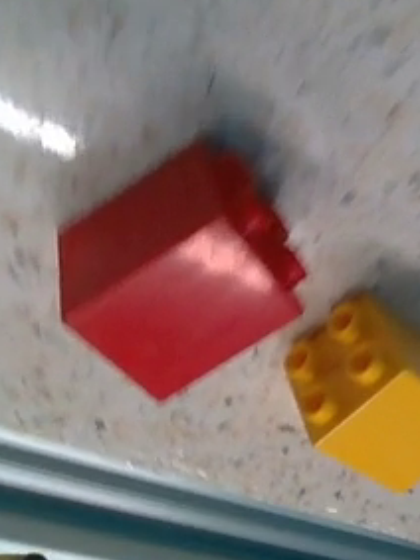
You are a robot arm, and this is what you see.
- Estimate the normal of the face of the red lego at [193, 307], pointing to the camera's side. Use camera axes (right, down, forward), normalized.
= [0.15, 0.58, -0.80]
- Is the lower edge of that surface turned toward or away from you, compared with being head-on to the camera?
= Away.
